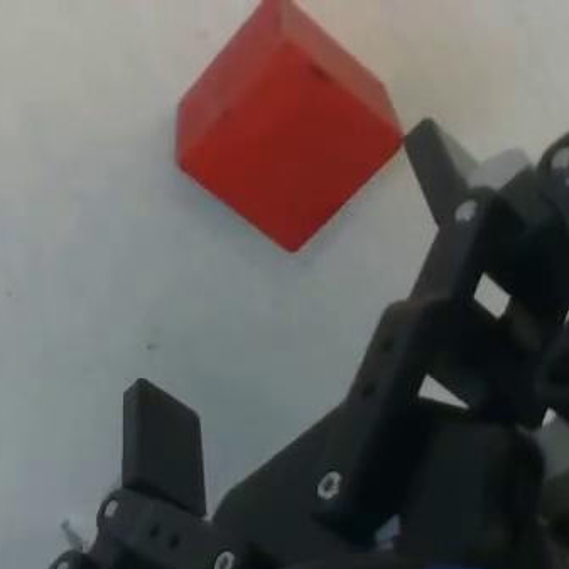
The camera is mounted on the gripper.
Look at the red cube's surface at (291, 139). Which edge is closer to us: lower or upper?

The upper edge

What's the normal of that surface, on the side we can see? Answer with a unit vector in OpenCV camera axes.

(0.10, 0.48, -0.87)

